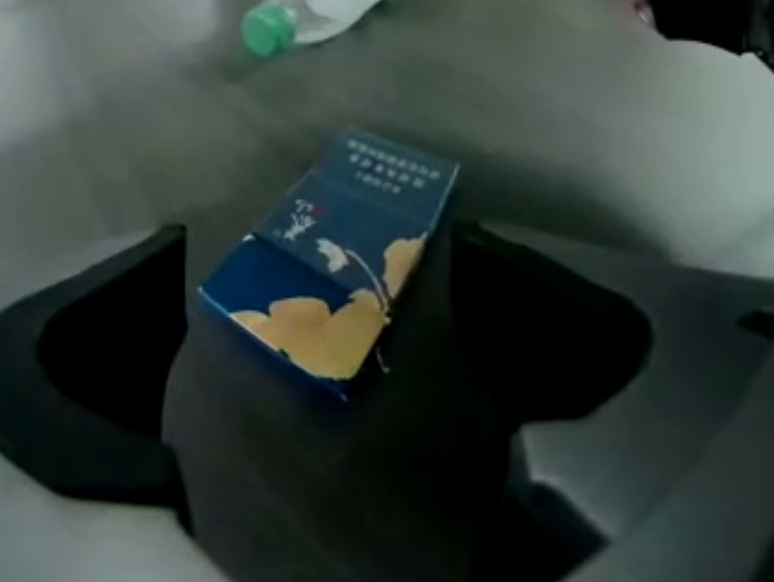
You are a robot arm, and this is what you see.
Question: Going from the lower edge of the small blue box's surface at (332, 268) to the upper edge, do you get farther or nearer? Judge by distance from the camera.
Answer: Farther.

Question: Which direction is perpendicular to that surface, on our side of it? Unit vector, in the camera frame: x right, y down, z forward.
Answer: [0.10, -0.47, -0.88]

